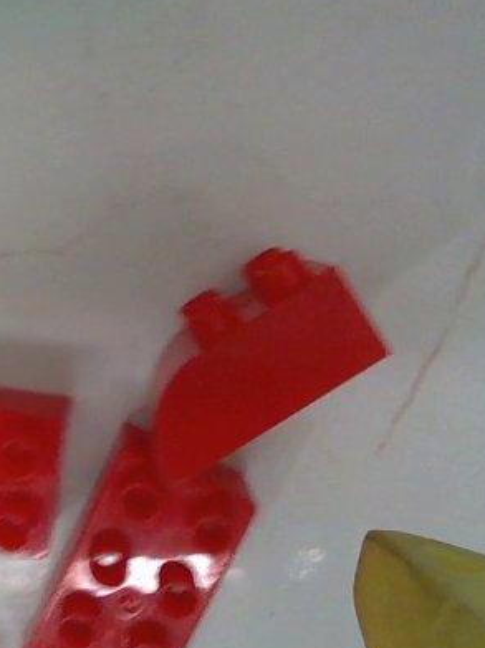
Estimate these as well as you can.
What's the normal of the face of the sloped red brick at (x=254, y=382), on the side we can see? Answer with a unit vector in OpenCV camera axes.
x=0.10, y=0.15, z=-0.98
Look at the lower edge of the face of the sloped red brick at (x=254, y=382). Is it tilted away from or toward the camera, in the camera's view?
away from the camera
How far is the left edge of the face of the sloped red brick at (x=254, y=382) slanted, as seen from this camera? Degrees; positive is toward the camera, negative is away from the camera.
7
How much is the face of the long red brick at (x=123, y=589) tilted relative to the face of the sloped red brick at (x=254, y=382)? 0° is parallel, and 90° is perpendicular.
1 degree
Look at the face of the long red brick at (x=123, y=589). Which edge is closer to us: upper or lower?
the upper edge
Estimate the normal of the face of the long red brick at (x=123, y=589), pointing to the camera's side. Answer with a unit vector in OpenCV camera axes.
x=0.09, y=0.17, z=-0.98
